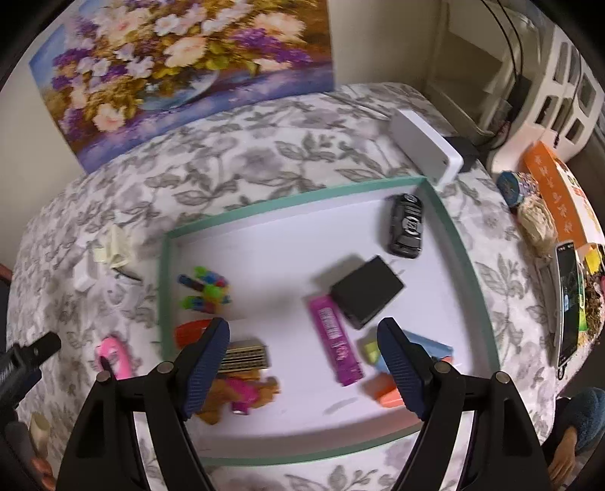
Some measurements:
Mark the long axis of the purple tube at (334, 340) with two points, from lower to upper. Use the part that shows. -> (352, 383) and (316, 297)
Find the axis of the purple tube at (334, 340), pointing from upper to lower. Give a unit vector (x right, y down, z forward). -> x=0.36, y=0.83, z=-0.43
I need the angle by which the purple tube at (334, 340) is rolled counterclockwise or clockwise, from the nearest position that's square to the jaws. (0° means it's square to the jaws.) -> counterclockwise by 27°
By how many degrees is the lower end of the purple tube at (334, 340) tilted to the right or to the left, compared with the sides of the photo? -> to the right by 23°
